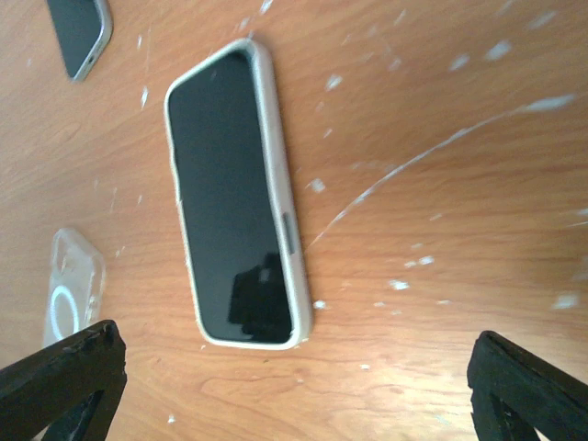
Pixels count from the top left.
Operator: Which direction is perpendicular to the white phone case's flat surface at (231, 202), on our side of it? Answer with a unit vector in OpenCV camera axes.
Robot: x=-0.60, y=0.06, z=-0.80
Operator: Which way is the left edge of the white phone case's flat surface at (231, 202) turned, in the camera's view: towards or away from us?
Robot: Away from us.
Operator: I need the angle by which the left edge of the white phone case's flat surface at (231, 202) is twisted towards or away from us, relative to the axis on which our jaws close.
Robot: Away from us by 36 degrees.
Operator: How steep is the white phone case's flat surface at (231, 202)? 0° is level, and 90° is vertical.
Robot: 1 degree.
